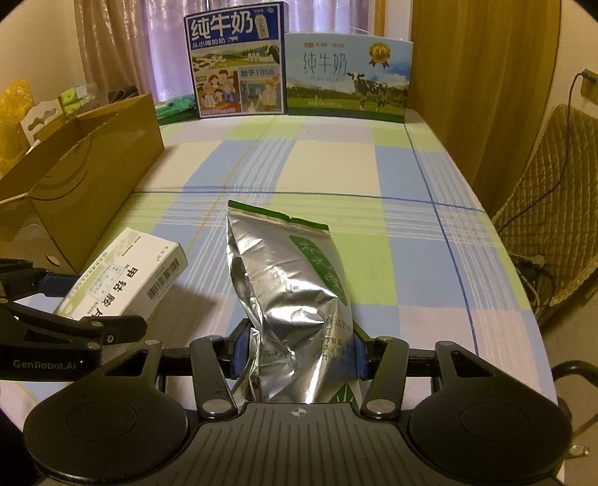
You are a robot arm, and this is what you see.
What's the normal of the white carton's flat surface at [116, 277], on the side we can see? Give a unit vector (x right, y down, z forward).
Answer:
x=-0.02, y=-0.71, z=-0.70
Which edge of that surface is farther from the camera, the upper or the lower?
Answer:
Upper
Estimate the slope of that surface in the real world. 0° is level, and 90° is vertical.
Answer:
1 deg
